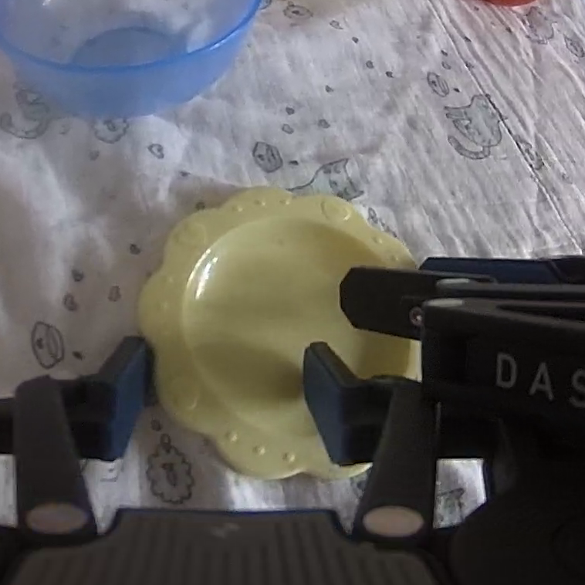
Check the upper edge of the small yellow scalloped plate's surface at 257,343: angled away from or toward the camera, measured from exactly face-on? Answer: away from the camera
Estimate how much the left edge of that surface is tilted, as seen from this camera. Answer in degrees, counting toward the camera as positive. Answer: 16
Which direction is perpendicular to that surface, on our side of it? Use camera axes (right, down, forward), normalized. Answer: (0.32, -0.34, -0.88)
